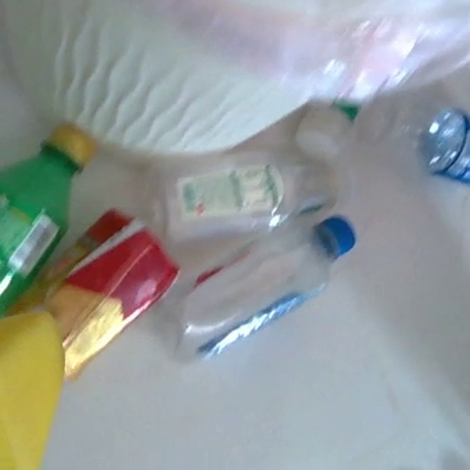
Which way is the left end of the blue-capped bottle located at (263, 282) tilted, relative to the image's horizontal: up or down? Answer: Down
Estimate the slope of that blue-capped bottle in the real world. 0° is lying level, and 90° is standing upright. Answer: 3°
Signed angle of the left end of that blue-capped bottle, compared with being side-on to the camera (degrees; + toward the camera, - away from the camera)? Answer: 28
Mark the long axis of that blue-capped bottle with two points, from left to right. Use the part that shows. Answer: (174, 346) and (349, 222)
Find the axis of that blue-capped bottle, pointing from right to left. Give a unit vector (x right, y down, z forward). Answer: x=-0.76, y=0.46, z=-0.45
